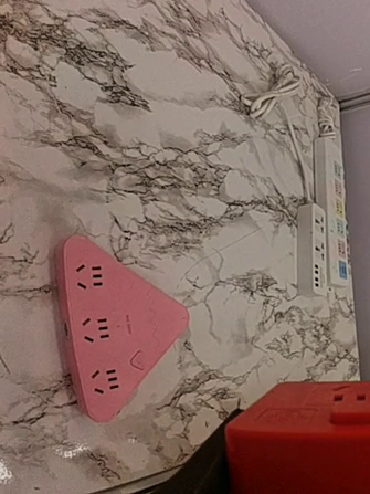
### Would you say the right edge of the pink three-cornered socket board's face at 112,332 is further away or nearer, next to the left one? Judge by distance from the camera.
further away

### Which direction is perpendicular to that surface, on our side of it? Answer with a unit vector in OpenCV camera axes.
x=0.52, y=-0.14, z=-0.84

